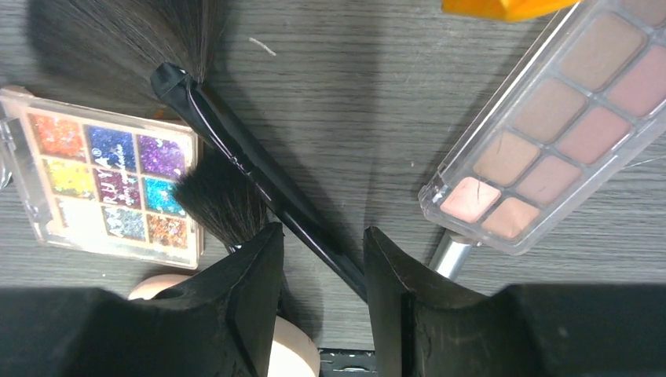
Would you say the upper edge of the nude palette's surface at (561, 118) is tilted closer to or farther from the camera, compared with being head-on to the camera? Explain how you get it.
Normal (right, down, forward): [-0.03, 0.53, -0.85]
Result: Closer to the camera.

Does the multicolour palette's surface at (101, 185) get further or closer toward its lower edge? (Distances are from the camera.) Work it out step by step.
Normal (right, down, forward): [-0.02, 0.55, -0.83]
Result: Further.

